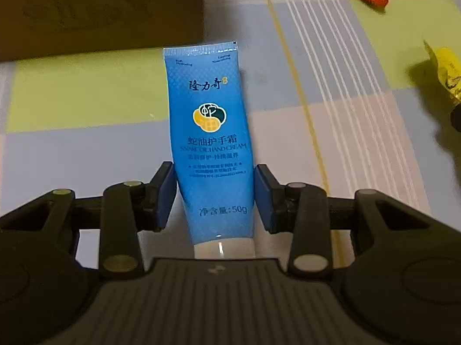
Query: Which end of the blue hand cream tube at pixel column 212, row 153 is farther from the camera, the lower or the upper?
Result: the upper end
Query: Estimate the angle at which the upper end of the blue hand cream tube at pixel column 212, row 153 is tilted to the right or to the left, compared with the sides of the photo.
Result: 6° to the left
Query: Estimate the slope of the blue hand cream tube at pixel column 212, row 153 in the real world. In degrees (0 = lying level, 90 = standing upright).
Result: 3°
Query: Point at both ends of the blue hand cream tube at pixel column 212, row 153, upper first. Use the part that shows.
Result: column 200, row 44 and column 224, row 261
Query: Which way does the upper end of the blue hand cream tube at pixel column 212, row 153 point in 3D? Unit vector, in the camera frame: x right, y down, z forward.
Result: (-0.12, -0.96, 0.26)
